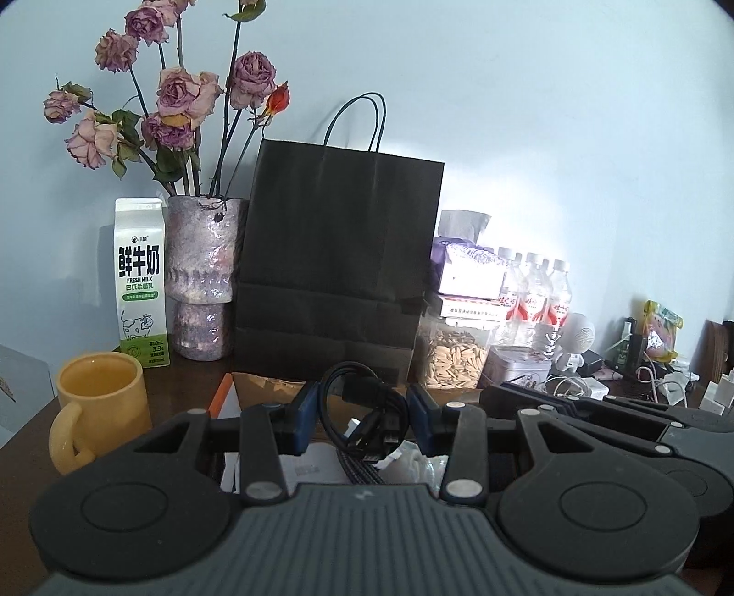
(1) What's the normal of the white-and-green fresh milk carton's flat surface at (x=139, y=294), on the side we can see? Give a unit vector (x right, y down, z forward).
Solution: (0.67, 0.25, -0.70)
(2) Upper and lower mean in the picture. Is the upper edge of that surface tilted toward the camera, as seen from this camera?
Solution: Yes
